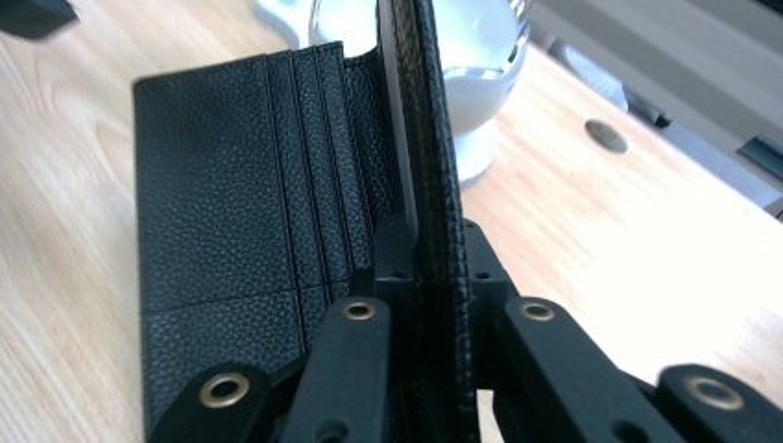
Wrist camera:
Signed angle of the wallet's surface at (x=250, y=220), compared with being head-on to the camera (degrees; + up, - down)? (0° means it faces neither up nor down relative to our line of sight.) 13
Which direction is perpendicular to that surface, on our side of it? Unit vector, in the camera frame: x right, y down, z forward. (0.04, -0.21, -0.98)
